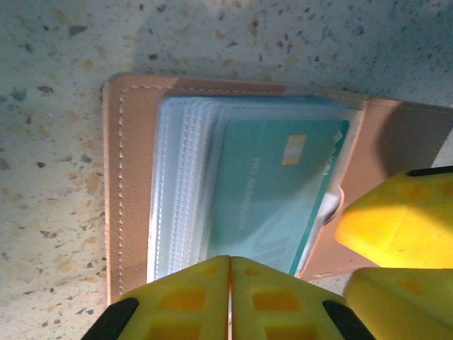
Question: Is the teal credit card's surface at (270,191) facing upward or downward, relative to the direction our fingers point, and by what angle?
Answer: 3° down

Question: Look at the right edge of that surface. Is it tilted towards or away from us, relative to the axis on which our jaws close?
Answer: away

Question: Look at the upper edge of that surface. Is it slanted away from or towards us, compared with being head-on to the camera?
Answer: towards

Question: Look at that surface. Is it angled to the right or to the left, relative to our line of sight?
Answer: right

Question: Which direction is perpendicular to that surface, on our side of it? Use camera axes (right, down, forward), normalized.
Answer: [0.50, 0.43, -0.75]

